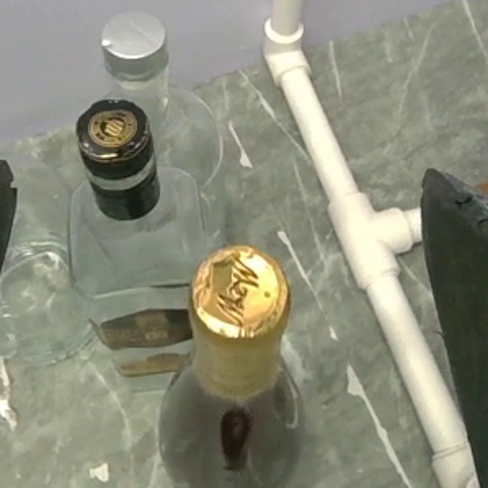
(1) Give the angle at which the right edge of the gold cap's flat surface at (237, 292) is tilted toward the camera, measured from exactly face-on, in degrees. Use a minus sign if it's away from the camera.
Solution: 4
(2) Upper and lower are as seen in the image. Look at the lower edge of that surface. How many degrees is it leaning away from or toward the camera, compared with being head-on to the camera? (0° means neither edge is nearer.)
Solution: Toward the camera by 19°.
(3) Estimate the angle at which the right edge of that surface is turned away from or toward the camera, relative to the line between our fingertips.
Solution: Toward the camera by 4°.
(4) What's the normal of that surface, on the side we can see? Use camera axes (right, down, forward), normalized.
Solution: (-0.06, -0.38, -0.92)
